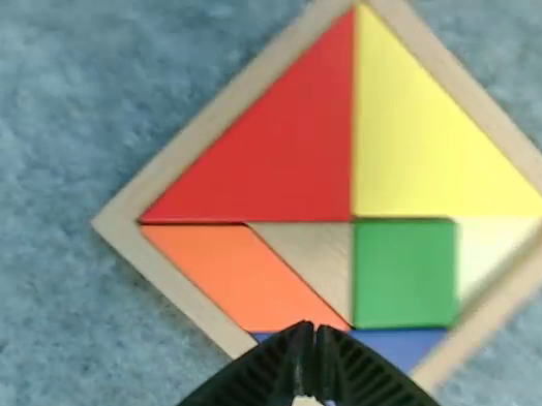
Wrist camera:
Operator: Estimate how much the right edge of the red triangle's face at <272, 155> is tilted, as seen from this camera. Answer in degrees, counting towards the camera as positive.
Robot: 6
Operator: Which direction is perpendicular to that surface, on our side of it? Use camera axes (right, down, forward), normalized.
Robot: (-0.10, 0.00, -0.99)
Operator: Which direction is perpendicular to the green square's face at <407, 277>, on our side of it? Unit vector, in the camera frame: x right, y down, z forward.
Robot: (-0.08, 0.00, -1.00)
